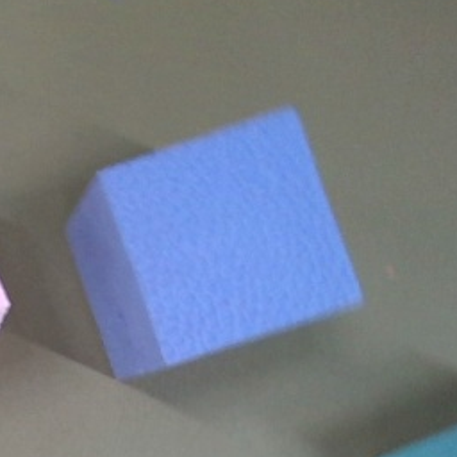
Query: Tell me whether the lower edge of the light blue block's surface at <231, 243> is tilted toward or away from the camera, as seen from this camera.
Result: Toward the camera
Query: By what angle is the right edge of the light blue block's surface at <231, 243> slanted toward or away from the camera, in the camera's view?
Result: Away from the camera by 21°
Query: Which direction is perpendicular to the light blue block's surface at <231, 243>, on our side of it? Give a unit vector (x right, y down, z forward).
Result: (0.35, -0.28, -0.90)
